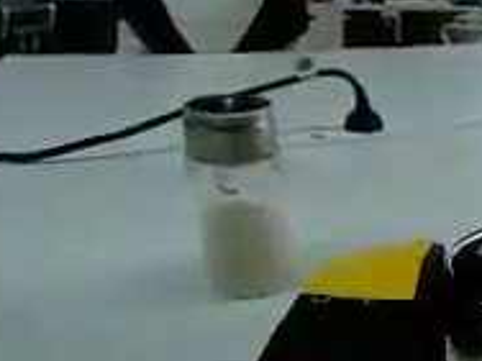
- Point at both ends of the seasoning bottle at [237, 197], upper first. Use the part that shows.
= [226, 96] and [256, 296]
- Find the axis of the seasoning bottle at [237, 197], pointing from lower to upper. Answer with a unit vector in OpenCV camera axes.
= [-0.09, -0.93, -0.36]
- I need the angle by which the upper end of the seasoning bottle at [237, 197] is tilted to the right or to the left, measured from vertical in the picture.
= 9° to the left
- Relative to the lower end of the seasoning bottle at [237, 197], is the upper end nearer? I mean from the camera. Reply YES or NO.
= YES
